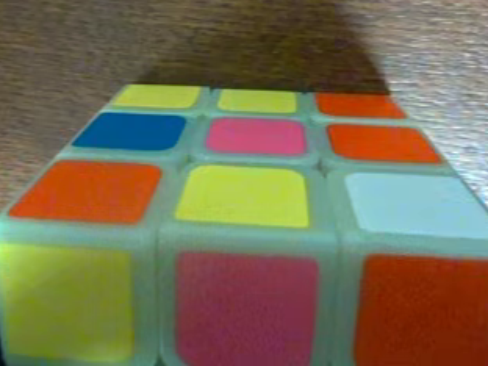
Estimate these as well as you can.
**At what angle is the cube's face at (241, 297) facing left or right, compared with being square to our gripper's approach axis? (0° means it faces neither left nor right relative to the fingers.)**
left by 1 degree

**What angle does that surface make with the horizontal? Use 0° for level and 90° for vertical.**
2 degrees

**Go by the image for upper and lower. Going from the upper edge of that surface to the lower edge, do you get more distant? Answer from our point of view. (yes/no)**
yes

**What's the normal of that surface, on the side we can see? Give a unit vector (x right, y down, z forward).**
(0.00, 0.43, -0.90)

